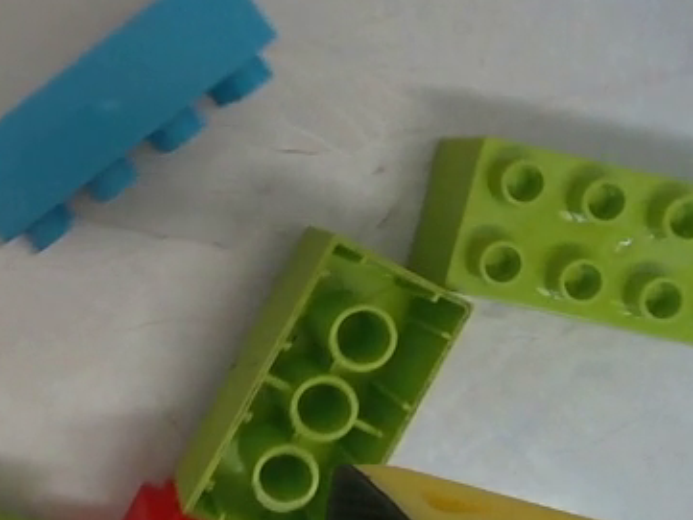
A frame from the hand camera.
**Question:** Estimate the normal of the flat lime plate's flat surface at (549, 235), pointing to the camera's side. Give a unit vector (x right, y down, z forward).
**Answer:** (0.30, 0.12, -0.95)

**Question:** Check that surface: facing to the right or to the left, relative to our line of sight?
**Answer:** To the right

